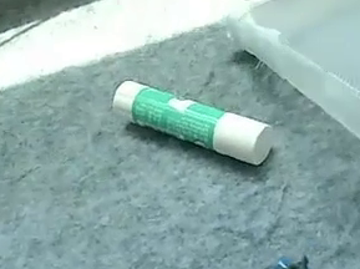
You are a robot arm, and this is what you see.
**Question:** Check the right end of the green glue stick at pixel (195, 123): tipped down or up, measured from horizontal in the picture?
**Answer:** Down

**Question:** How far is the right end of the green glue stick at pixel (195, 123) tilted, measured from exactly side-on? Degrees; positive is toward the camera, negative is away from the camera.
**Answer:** 32

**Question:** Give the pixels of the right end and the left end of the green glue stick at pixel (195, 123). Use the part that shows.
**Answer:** (271, 149) and (114, 95)

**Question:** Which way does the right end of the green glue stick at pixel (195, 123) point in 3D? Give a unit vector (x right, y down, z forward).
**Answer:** (0.80, 0.28, -0.53)

